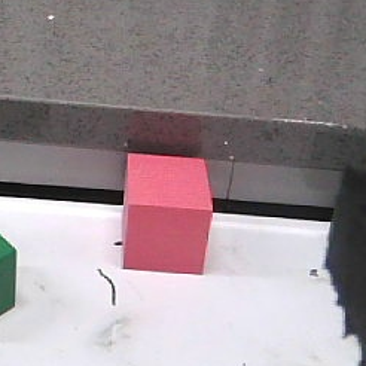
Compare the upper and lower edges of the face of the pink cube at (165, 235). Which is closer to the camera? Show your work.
Normal (right, down, forward): (0.04, 0.62, -0.78)
Result: The upper edge.
